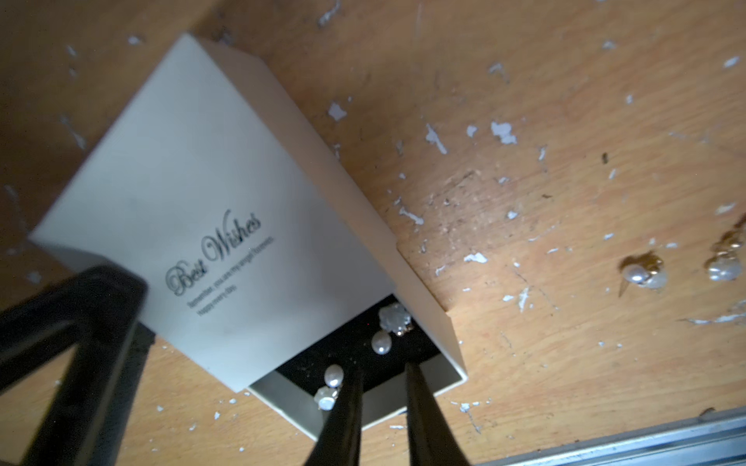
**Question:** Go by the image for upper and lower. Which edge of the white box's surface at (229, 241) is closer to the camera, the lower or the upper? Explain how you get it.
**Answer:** Normal (right, down, forward): x=-0.01, y=0.41, z=-0.91
Result: The upper edge.

